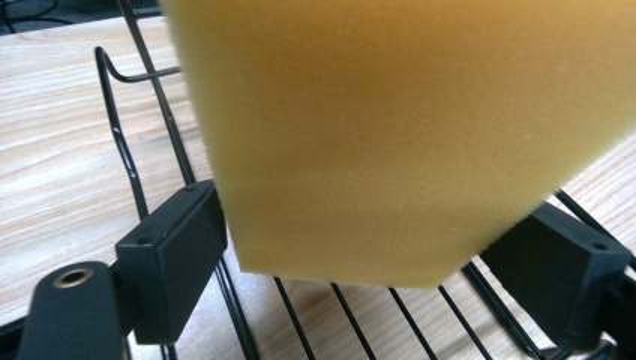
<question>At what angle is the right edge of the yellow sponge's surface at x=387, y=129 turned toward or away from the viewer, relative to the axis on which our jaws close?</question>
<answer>4 degrees toward</answer>
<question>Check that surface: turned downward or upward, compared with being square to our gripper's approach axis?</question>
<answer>down</answer>
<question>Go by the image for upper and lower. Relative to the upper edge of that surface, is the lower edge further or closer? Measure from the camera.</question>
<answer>further</answer>
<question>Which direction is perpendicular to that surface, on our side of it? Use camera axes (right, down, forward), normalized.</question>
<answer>x=-0.07, y=0.81, z=-0.58</answer>
